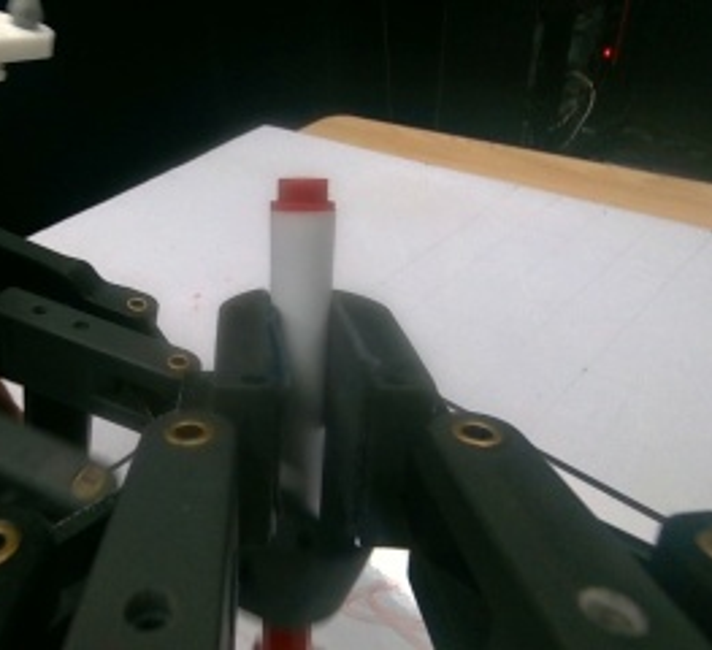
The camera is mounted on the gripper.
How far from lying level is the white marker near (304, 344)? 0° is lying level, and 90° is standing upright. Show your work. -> Ends: lower (308, 513); upper (300, 179)
Axis, upper to lower (right, down, forward): (0.01, 0.98, 0.19)
Up: (-0.05, -0.79, -0.61)
Result: 63 deg
